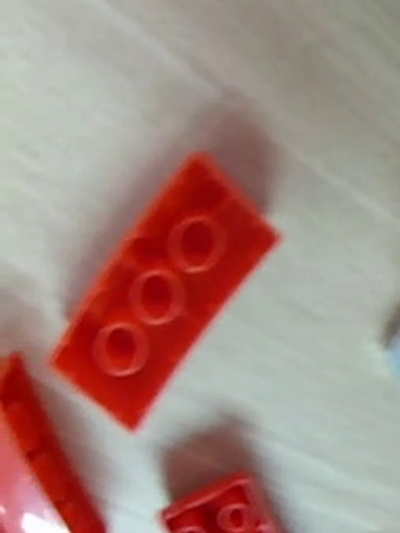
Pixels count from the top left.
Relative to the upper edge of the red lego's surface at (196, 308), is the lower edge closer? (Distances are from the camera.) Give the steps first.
Normal (right, down, forward): x=0.08, y=0.20, z=-0.98
Result: No
